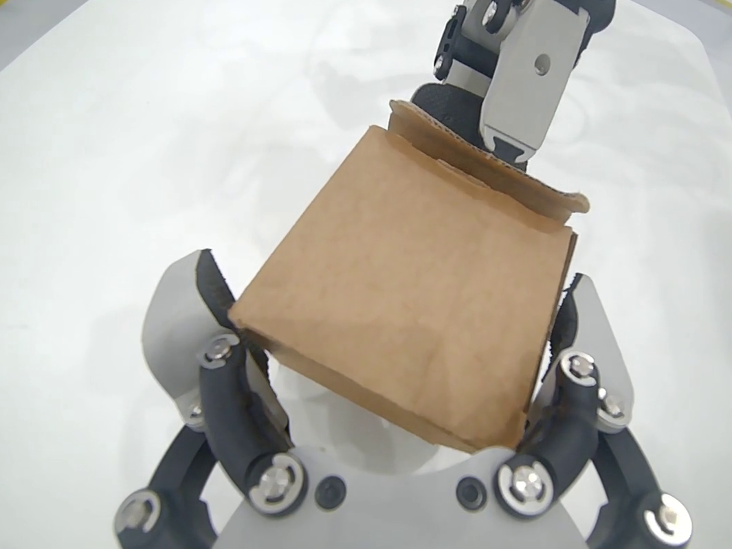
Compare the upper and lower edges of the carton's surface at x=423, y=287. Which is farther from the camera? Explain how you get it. Normal (right, down, forward): x=0.08, y=-0.41, z=-0.91
Result: the upper edge
